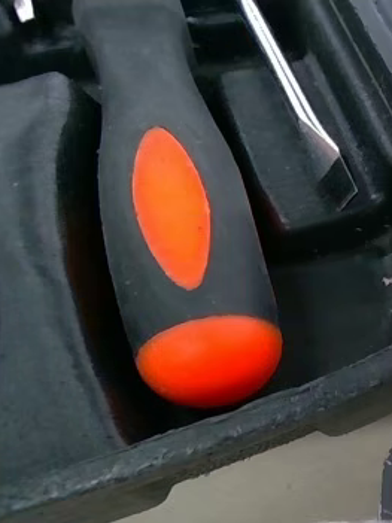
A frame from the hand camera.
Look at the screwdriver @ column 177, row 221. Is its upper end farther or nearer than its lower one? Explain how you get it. Ends: upper column 129, row 0; lower column 219, row 406
Axis, lower to upper (right, down, forward): x=-0.15, y=-0.76, z=0.63
Result: Farther
